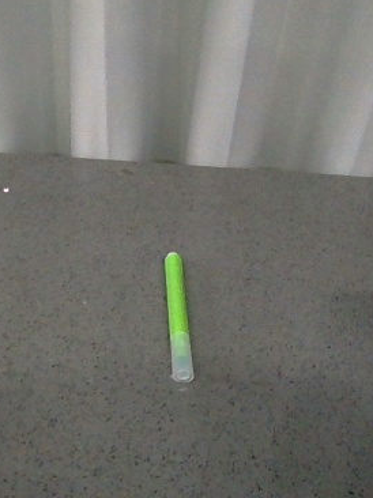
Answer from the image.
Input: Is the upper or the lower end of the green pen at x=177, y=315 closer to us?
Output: The lower end
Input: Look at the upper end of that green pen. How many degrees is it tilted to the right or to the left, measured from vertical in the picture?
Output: 4° to the left
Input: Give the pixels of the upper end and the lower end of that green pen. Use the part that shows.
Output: x=172, y=252 and x=183, y=382
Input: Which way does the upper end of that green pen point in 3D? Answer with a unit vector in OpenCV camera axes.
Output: (-0.07, -0.65, 0.75)
